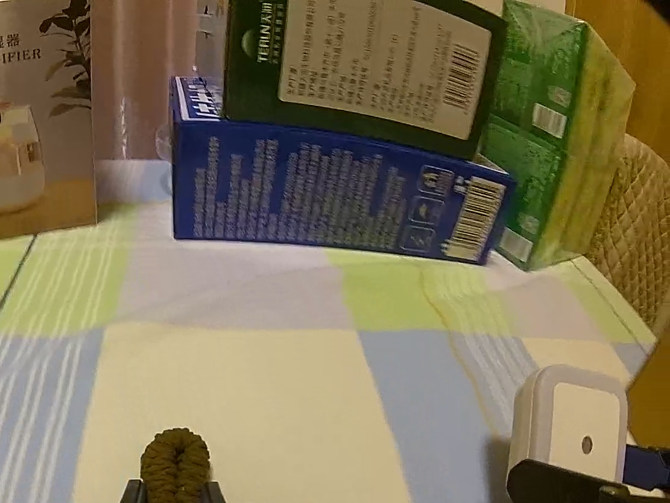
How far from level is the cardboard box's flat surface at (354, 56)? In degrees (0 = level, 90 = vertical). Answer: 90°
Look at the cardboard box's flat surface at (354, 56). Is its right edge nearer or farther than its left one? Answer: farther
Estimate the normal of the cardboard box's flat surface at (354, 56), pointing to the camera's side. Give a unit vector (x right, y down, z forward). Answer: x=0.30, y=0.52, z=-0.80
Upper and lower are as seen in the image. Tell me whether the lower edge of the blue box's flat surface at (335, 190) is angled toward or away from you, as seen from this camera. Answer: away
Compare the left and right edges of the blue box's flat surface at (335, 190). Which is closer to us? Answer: left
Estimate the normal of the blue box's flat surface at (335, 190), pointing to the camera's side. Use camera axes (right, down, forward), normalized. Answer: x=0.30, y=0.49, z=-0.82
